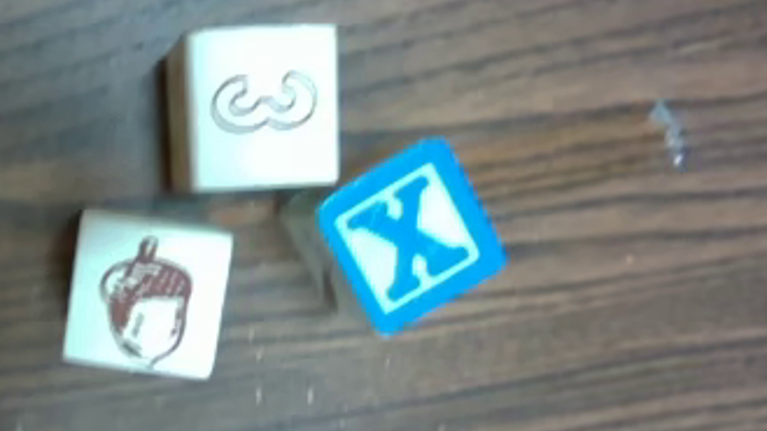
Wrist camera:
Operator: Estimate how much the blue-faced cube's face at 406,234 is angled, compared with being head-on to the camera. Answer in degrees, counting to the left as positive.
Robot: -22
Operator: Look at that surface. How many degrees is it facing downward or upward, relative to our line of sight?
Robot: Downward by 3°.
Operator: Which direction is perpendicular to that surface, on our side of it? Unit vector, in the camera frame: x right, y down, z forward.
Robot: [0.35, 0.02, -0.94]
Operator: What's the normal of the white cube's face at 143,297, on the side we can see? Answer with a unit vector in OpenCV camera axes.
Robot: [0.37, 0.04, -0.93]
